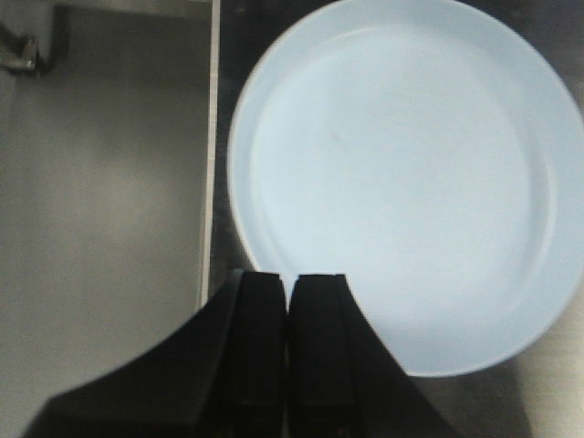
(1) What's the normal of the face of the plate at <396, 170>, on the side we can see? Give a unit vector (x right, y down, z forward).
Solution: [0.14, -0.09, -0.99]
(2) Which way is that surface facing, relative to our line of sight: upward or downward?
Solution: Up.
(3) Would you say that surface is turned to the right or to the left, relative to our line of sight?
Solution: Right.
